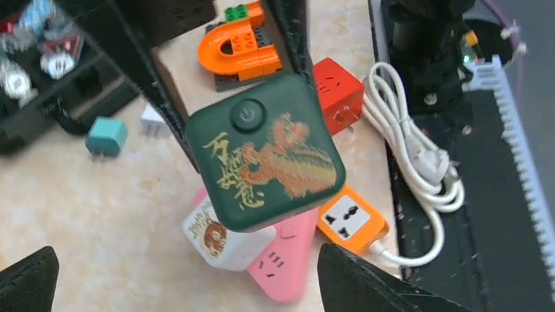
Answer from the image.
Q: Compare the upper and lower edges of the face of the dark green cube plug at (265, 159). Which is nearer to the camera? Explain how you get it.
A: Normal (right, down, forward): [-0.02, -0.18, -0.98]
Result: lower
